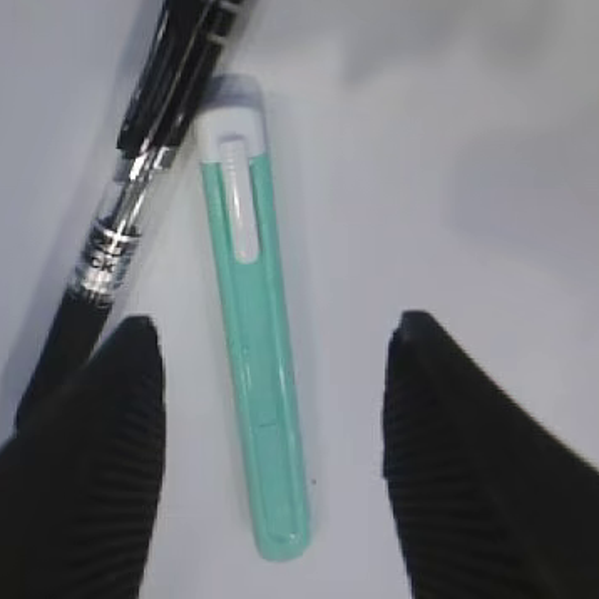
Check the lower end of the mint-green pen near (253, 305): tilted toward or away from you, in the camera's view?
Away from me
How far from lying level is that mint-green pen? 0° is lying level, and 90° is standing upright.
3°
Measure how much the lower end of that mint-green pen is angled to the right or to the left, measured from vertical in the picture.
To the right by 8°
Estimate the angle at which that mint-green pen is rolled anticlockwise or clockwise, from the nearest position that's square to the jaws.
Anticlockwise by 7°
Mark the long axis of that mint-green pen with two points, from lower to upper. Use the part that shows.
(287, 559) and (222, 77)
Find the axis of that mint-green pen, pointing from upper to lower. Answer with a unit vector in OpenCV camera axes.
x=0.10, y=0.87, z=0.48
